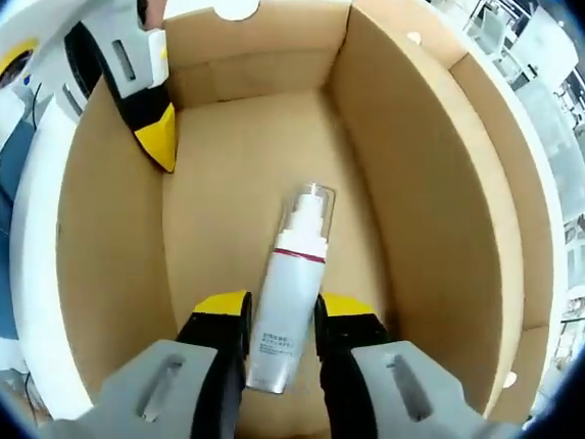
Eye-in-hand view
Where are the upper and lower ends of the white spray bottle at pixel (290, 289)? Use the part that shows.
(314, 183) and (259, 390)
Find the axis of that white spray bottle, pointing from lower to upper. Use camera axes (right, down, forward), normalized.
(0.22, -0.88, 0.42)
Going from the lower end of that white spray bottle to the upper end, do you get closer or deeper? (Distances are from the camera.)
Deeper
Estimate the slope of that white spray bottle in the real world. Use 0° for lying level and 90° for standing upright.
9°
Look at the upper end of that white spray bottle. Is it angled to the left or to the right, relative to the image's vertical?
Right
